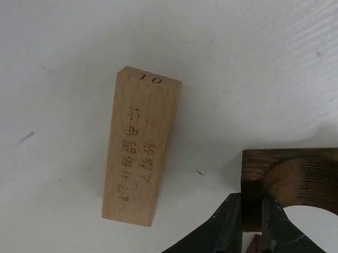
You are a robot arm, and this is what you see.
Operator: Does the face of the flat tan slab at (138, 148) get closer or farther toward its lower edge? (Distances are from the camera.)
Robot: Farther.
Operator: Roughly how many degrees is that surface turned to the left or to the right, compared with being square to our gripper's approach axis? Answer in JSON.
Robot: {"direction": "right", "degrees": 4}
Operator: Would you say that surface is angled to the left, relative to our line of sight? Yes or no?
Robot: Yes.
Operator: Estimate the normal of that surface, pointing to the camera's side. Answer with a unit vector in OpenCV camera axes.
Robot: (-0.19, 0.39, -0.90)
